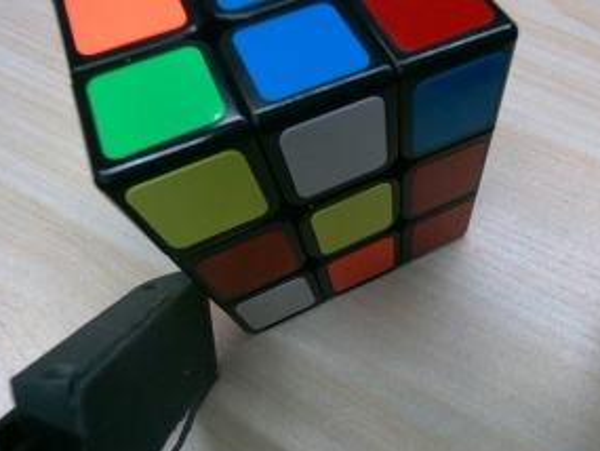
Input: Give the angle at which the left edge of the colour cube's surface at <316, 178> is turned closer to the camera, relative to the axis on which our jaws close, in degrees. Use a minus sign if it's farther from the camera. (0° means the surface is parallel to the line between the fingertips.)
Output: 27
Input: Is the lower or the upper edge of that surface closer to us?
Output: Upper.
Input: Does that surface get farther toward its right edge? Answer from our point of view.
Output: Yes.
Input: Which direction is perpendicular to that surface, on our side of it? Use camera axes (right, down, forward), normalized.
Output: x=0.35, y=0.75, z=-0.55
